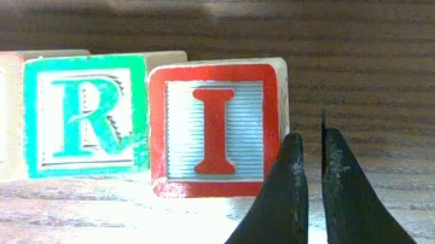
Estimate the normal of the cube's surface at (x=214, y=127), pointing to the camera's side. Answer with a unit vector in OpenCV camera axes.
x=-0.25, y=0.19, z=-0.95
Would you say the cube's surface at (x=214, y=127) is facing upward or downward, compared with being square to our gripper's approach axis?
Up
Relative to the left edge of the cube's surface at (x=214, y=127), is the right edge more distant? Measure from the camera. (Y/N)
N
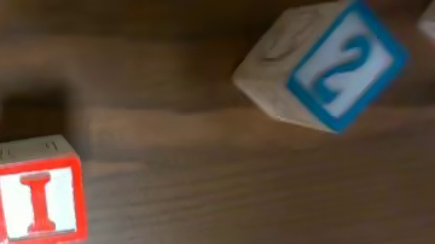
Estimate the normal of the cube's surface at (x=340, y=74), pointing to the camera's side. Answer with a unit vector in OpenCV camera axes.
x=0.48, y=0.18, z=-0.86
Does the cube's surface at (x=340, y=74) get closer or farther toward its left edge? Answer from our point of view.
Closer
